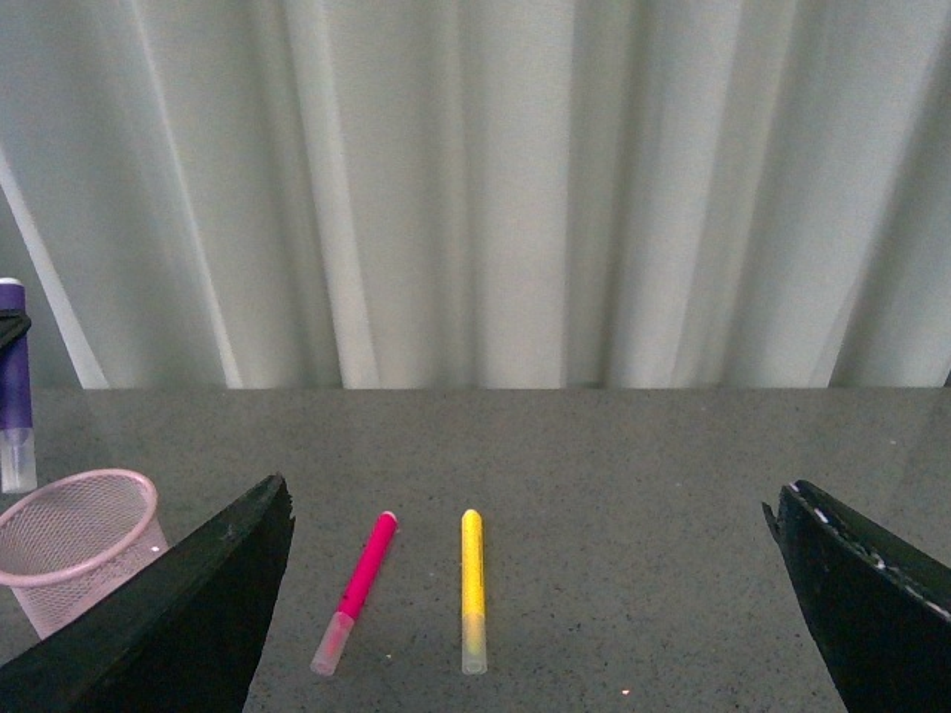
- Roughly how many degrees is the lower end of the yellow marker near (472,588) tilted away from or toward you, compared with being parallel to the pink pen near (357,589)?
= 0 degrees.
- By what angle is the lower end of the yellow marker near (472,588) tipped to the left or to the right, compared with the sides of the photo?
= Right by 1 degree.
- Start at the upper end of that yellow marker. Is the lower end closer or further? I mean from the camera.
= Closer.
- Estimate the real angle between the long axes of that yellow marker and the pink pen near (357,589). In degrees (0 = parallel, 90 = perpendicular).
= 14 degrees.
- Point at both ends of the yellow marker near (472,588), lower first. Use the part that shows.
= (474,673) and (470,510)
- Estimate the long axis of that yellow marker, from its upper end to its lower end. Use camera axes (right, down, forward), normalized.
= [0.02, 0.52, -0.85]
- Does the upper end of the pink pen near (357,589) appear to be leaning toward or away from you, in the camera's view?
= Away.
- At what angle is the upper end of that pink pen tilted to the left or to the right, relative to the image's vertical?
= Right by 25 degrees.
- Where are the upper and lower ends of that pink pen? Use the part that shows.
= (392,513) and (318,674)
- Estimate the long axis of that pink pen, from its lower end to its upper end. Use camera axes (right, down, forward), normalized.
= [0.22, -0.50, 0.84]
